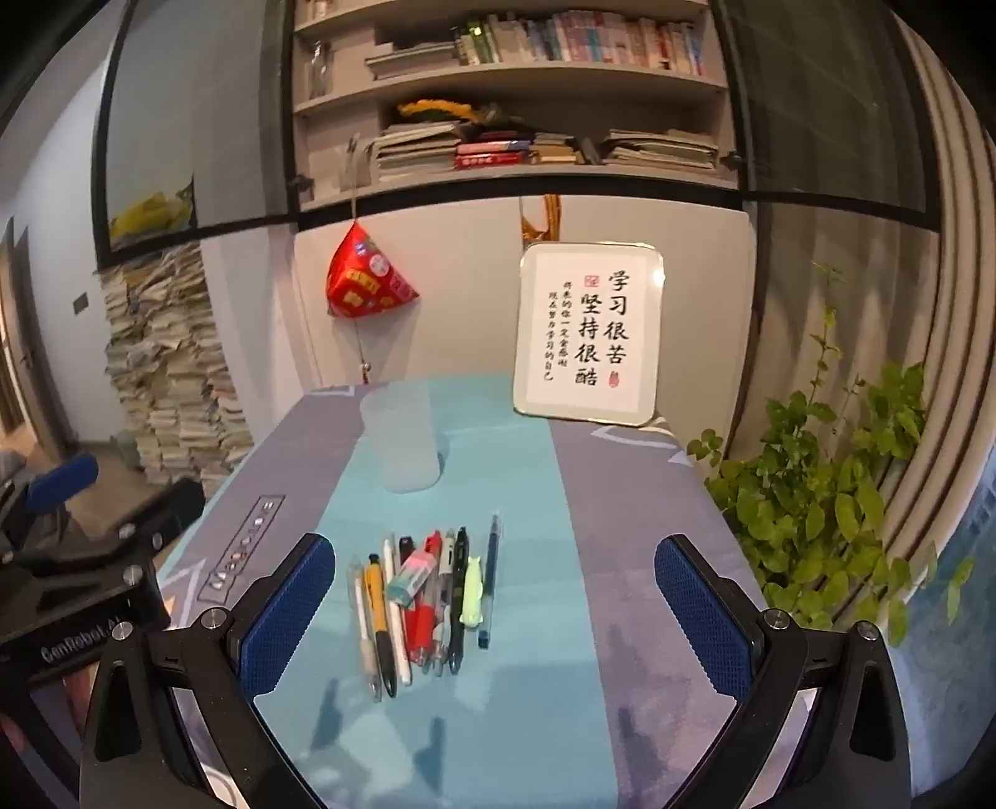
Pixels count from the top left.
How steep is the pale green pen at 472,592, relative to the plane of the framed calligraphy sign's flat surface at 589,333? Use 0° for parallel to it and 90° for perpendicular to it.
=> 61°.
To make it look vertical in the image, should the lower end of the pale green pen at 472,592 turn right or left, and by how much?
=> Turn it right by 4°.
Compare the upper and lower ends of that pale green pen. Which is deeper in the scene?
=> Upper.
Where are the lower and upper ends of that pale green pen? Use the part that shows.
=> 470,628 and 475,556
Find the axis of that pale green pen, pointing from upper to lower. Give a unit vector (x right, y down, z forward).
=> [-0.01, 0.40, -0.92]
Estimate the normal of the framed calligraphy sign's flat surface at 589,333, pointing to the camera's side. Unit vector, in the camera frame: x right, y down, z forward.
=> [-0.33, 0.03, -0.94]
